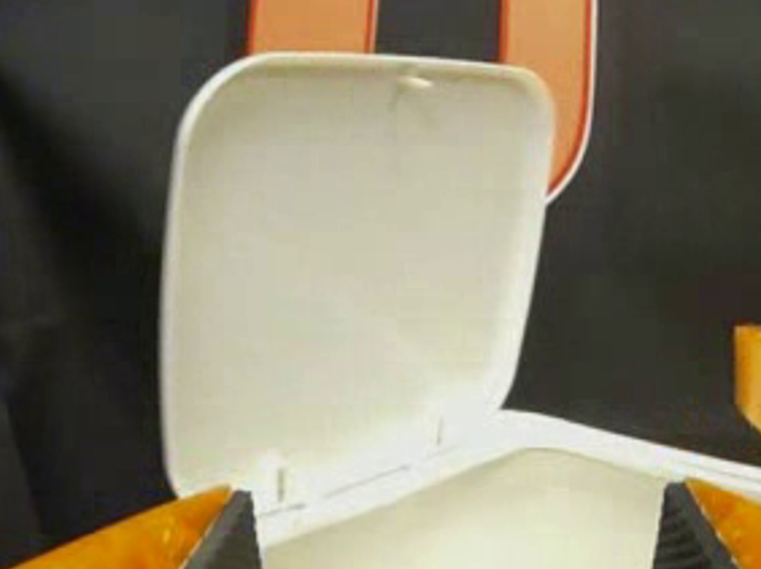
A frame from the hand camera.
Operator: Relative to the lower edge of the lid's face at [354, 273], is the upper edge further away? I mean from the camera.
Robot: nope
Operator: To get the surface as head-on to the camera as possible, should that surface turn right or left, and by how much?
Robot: turn it 44° left
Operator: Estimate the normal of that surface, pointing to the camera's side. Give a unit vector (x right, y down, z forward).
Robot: [0.68, 0.32, -0.66]
